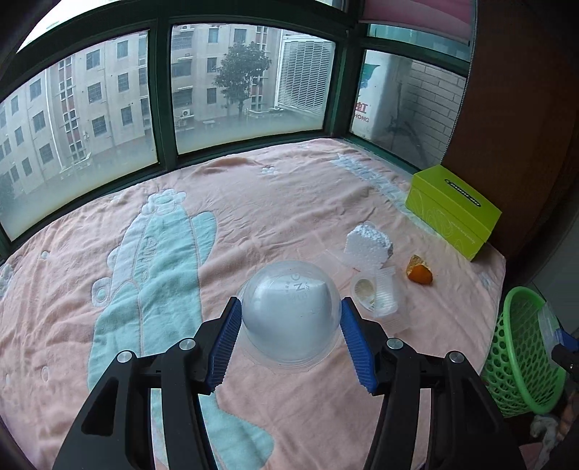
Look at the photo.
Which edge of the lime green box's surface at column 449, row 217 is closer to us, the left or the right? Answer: The right edge
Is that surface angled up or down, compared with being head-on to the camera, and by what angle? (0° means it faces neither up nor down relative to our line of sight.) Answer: Down by 20°
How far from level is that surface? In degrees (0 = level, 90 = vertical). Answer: 84°
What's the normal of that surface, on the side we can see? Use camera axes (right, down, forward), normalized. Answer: x=-0.86, y=0.38, z=-0.35
